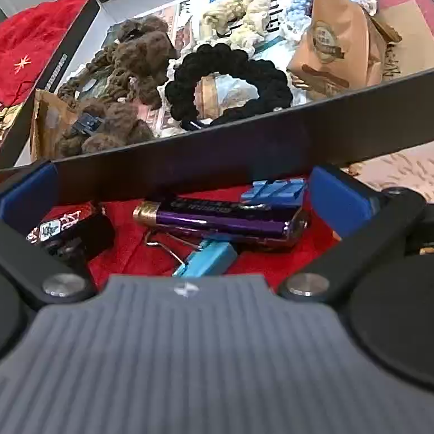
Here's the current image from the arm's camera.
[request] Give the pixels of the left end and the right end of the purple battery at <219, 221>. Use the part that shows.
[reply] <134, 209> and <306, 228>
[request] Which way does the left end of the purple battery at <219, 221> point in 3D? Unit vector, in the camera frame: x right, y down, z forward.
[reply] (-0.85, -0.10, 0.51)
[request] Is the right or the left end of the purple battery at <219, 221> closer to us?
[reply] right
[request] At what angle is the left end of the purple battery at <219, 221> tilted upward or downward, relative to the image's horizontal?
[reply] 6° up
